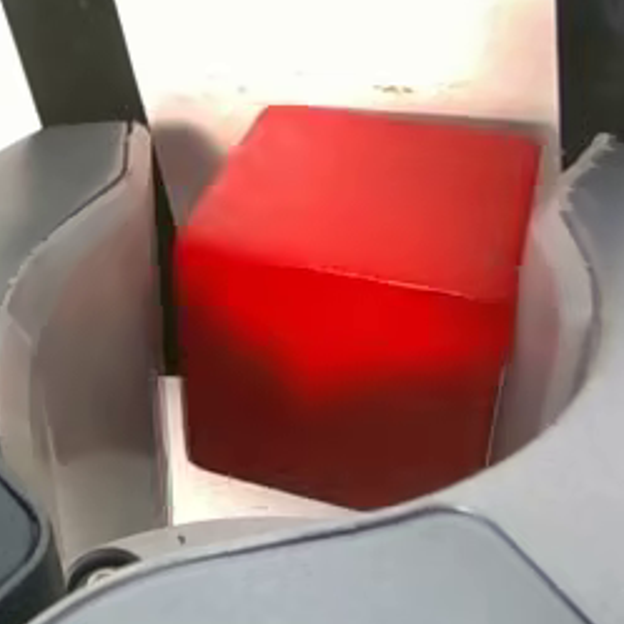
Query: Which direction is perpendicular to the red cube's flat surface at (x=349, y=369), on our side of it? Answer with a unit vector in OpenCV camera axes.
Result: [-0.33, 0.48, -0.81]
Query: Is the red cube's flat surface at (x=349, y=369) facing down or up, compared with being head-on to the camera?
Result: down
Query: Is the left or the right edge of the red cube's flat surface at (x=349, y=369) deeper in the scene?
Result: left
